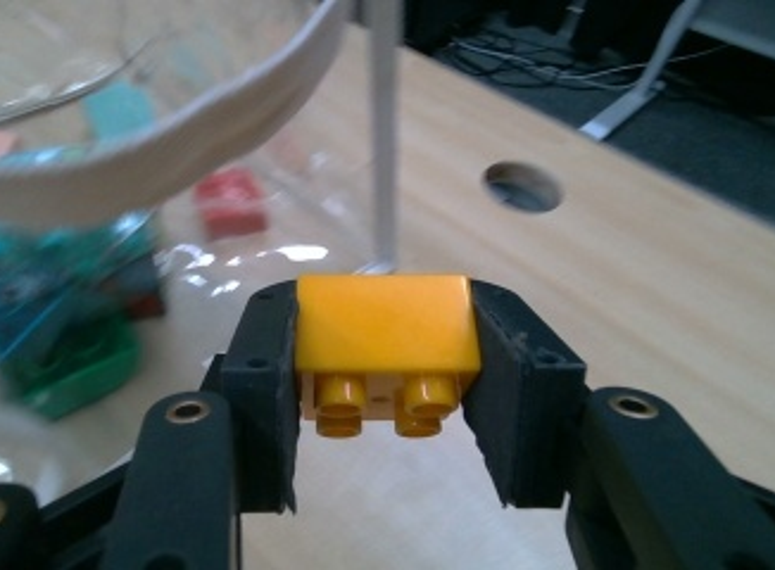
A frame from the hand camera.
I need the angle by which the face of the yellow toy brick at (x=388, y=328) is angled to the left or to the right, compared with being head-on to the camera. 4° to the right.
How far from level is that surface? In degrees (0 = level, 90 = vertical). 11°.
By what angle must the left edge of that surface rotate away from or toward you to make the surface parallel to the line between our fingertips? Turn it 2° toward me.
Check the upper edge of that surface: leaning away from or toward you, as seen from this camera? Away from me.
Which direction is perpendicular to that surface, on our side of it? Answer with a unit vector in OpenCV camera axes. x=0.06, y=-0.51, z=-0.86
